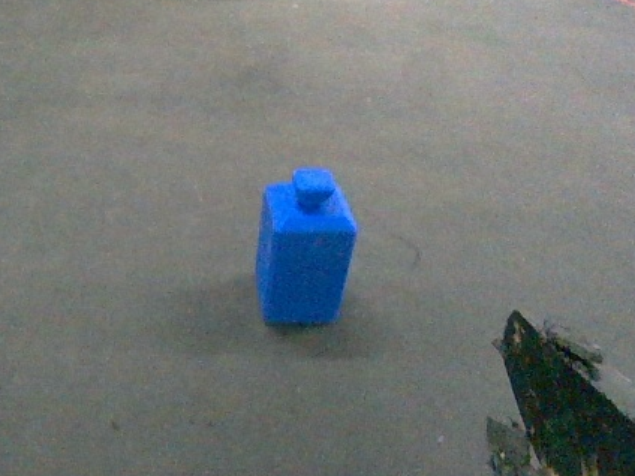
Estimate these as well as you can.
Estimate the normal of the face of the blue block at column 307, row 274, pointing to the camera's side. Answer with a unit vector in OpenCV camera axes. [0.20, 0.60, -0.77]
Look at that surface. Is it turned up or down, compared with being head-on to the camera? Down
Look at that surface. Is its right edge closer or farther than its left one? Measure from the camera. Farther
